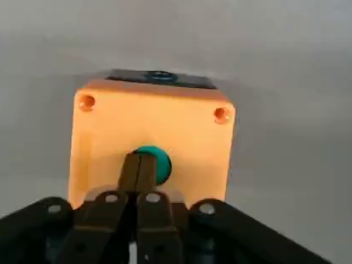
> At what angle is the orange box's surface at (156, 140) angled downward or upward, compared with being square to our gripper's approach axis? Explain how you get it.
Normal (right, down, forward): (0.07, 0.32, -0.94)
Fingers: (-0.03, -0.32, 0.95)
Result: 0 degrees
